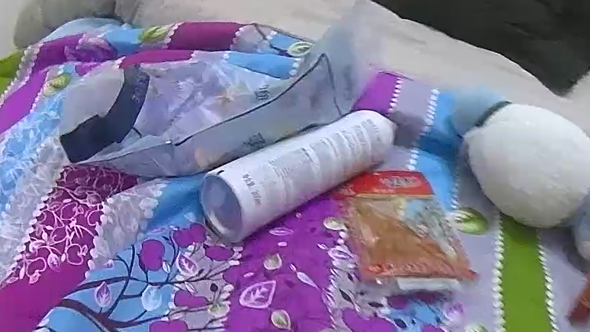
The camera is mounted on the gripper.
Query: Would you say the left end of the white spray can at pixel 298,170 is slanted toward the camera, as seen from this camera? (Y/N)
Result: Y
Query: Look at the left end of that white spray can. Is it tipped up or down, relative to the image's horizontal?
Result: down
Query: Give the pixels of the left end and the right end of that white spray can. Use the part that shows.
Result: 206,221 and 395,124
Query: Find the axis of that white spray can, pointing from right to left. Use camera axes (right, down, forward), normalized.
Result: x=-0.70, y=0.33, z=-0.63
